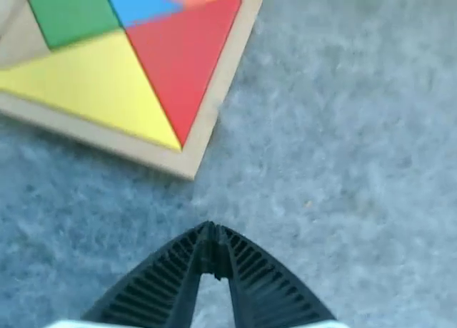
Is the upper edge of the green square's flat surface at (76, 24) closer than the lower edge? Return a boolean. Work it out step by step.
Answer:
Normal (right, down, forward): x=0.11, y=-0.23, z=-0.97
Result: false
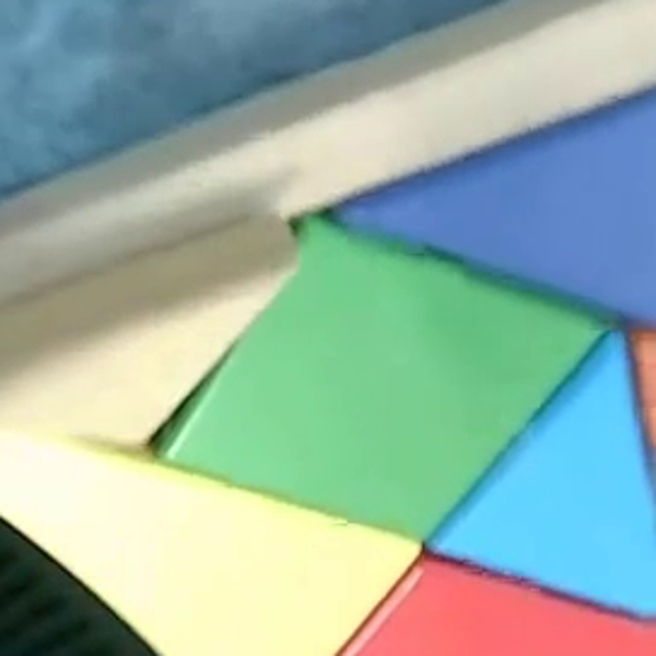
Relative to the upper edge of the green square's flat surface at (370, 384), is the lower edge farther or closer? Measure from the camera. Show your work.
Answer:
Normal (right, down, forward): x=0.20, y=0.59, z=-0.78
Result: farther
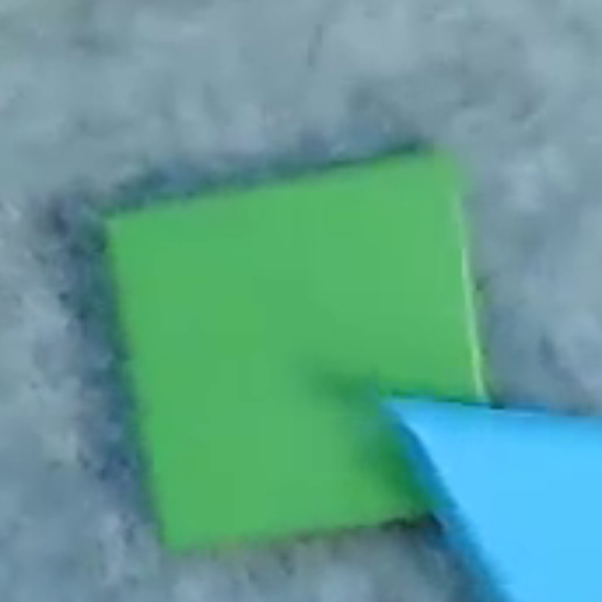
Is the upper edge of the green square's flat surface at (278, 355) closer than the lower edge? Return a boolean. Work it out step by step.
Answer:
Normal (right, down, forward): x=0.00, y=0.12, z=-0.99
Result: true
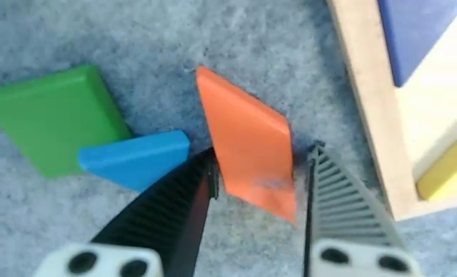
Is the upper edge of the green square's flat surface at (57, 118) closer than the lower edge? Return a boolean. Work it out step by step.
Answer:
Normal (right, down, forward): x=0.02, y=0.62, z=-0.78
Result: true
